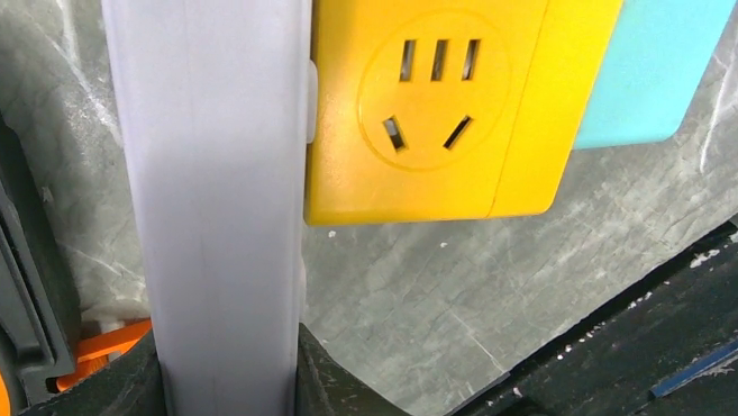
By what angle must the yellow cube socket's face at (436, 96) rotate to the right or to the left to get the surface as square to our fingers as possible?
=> Turn it left by 7°.
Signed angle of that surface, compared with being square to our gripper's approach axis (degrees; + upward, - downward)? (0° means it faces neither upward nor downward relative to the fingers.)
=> 20
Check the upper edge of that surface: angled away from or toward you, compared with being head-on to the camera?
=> Toward.
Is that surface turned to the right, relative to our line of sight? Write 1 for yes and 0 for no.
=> 1
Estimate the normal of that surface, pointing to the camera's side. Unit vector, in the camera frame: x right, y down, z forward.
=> [0.30, 0.40, -0.86]
